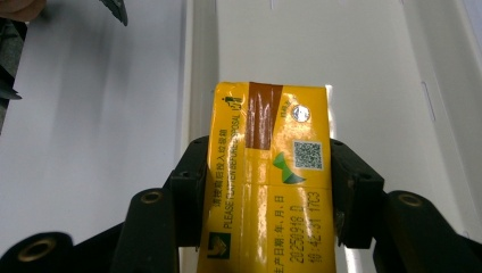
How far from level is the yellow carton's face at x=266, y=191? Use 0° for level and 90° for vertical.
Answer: 3 deg
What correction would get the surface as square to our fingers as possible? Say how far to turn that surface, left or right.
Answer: 0 deg
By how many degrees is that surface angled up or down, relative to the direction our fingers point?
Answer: 36 deg up
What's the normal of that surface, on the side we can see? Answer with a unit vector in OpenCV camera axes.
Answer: [0.01, -0.31, -0.95]
